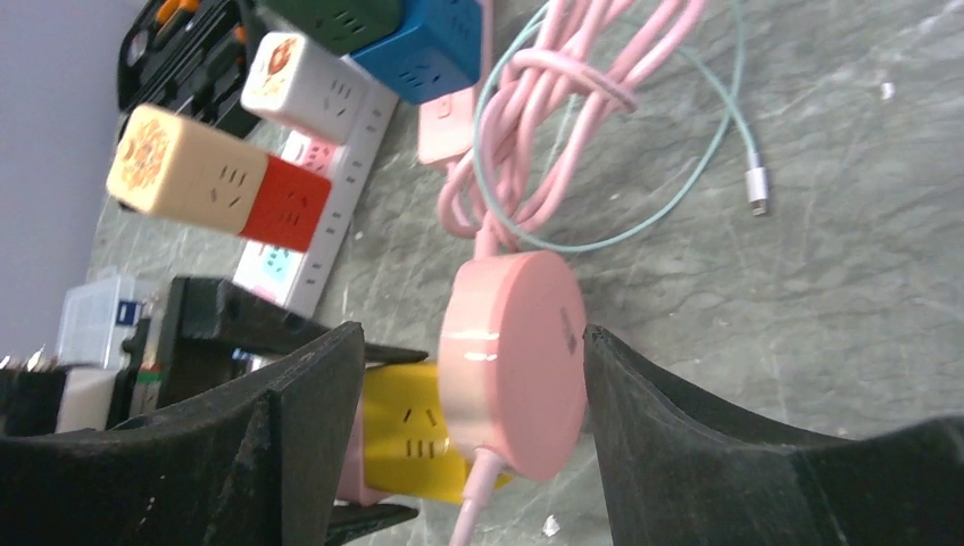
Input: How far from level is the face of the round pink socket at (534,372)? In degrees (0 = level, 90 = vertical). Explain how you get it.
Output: Normal (right, down, forward): x=0.73, y=-0.07, z=-0.68
Up: x=-0.54, y=-0.19, z=-0.82
Result: 80°
